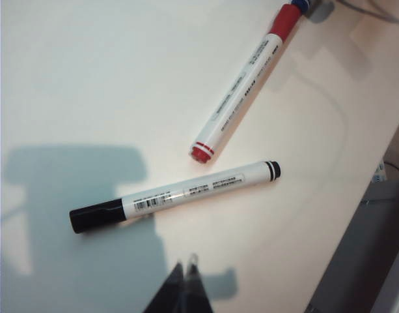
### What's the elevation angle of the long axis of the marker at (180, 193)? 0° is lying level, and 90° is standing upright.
1 degree

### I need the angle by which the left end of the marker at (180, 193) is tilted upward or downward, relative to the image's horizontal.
15 degrees down

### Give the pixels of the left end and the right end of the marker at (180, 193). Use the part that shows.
(71, 223) and (279, 166)

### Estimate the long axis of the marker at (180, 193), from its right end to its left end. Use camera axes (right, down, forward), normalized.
x=-0.95, y=0.23, z=-0.21

